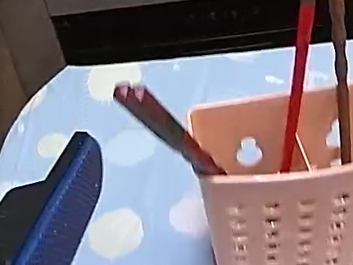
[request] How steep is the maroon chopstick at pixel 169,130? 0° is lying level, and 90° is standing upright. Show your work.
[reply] Ends: right 220,178; left 120,81
Axis, left to right (right, down, forward): x=0.44, y=0.43, z=0.78
Up: x=-0.14, y=-0.71, z=-0.69
Result: 66°
